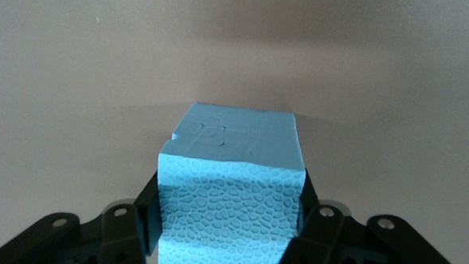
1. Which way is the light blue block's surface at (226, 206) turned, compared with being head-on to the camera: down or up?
Down.
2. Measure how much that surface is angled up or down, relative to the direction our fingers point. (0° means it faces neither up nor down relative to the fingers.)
Down by 7 degrees.
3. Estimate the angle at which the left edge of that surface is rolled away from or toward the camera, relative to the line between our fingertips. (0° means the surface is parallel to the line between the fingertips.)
Away by 3 degrees.
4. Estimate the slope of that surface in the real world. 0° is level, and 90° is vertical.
3 degrees.
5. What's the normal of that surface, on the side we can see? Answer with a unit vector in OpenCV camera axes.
[-0.10, 0.38, -0.92]
